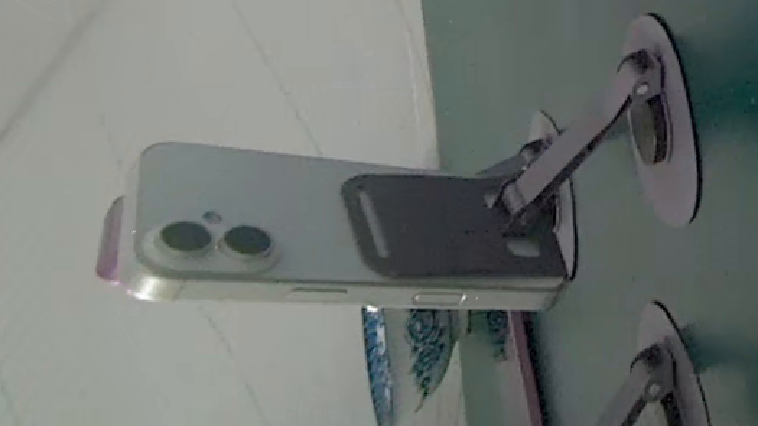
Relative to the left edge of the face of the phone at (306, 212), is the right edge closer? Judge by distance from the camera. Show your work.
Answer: Normal (right, down, forward): (0.38, -0.75, -0.55)
Result: No
